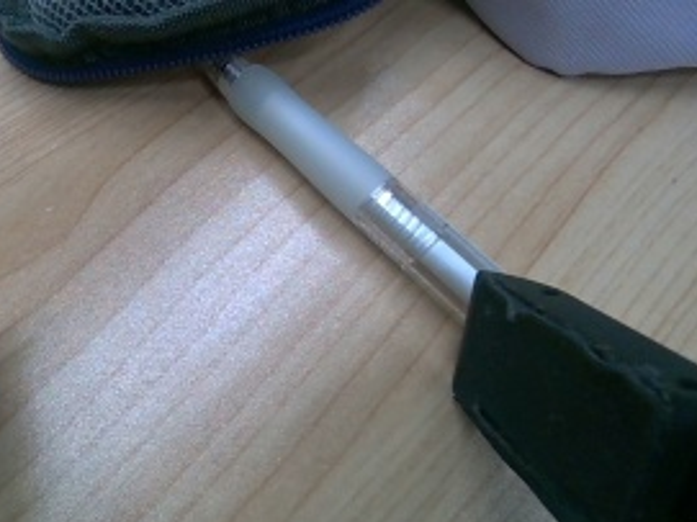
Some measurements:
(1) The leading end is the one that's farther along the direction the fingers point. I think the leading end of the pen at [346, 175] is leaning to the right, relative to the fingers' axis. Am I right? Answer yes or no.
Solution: no
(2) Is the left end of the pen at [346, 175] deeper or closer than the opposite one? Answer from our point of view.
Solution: deeper
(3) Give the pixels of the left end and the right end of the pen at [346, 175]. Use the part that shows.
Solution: [212, 54] and [482, 300]
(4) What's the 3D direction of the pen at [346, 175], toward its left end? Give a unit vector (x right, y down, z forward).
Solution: x=-0.69, y=-0.70, z=0.19
